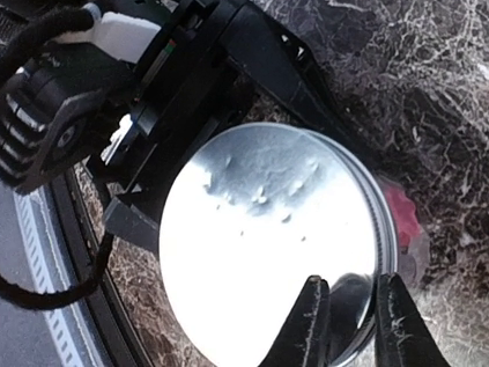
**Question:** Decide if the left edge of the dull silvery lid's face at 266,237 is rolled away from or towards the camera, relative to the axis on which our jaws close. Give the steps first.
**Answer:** Normal (right, down, forward): x=-0.62, y=-0.14, z=-0.77
Line between the fingertips: x=0.96, y=0.03, z=-0.27
Result: away

